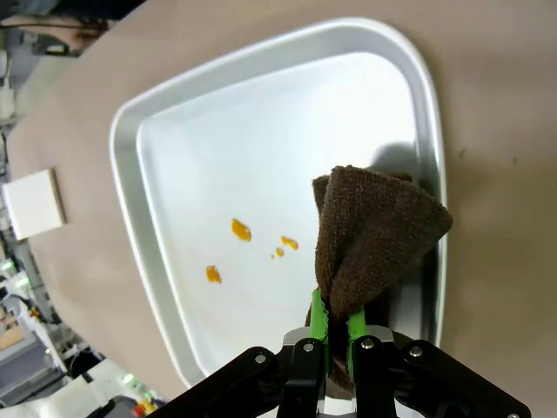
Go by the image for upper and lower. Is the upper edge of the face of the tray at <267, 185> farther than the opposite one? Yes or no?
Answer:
no
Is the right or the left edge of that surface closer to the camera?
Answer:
the right edge
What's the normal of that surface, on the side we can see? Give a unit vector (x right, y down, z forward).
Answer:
x=-0.52, y=0.28, z=-0.80
